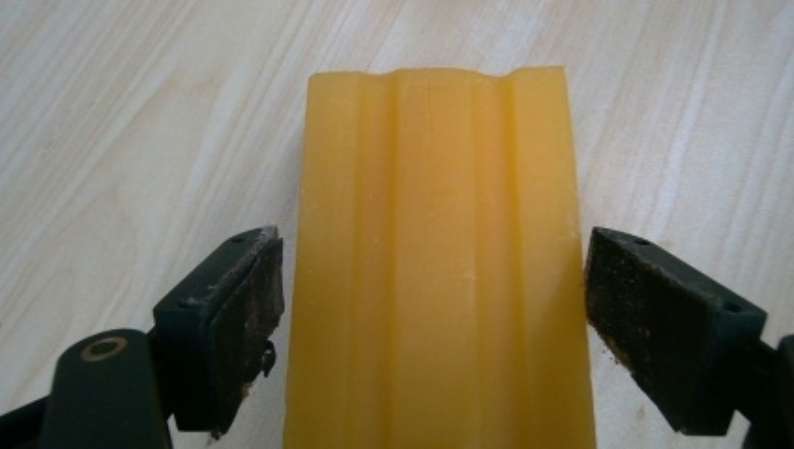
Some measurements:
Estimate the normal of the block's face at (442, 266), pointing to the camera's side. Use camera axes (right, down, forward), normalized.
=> (-0.07, -0.22, -0.97)
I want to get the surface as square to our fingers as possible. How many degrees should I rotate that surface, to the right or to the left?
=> Turn it right by 4°.
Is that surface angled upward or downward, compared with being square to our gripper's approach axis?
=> Up.
